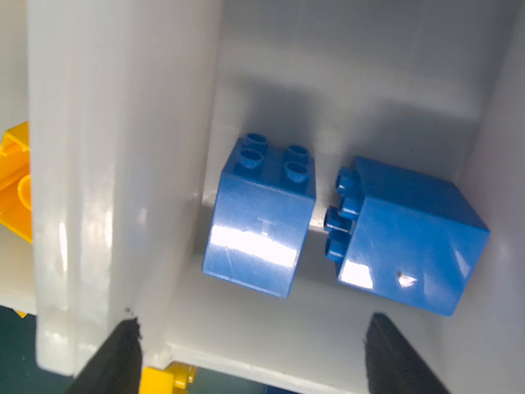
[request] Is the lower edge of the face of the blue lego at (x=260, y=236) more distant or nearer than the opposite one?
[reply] More distant.
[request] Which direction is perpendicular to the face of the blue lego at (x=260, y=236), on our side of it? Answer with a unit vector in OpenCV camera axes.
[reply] [-0.09, 0.44, -0.89]
